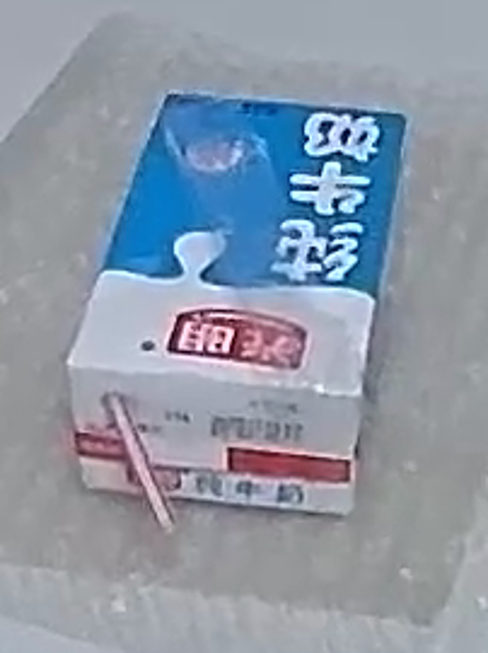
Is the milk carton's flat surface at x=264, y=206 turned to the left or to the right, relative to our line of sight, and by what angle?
1 degree left
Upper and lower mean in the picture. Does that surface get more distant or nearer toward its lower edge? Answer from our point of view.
Nearer
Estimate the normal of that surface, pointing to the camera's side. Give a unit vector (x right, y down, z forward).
x=-0.02, y=-0.74, z=-0.67
